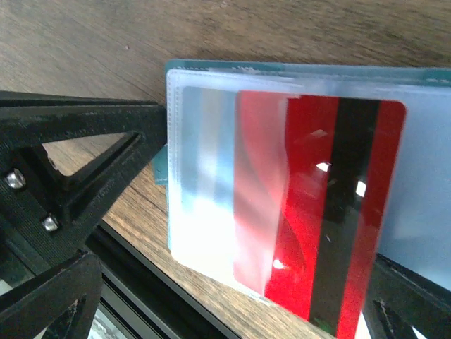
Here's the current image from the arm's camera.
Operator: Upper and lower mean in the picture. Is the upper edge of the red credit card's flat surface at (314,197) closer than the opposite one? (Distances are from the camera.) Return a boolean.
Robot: true
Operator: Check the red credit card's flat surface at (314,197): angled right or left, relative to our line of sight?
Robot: left
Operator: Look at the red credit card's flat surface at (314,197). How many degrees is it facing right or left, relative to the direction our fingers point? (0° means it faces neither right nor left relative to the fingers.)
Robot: left by 35 degrees
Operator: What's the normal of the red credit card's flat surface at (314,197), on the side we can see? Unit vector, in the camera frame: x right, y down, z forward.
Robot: (-0.58, 0.24, -0.78)
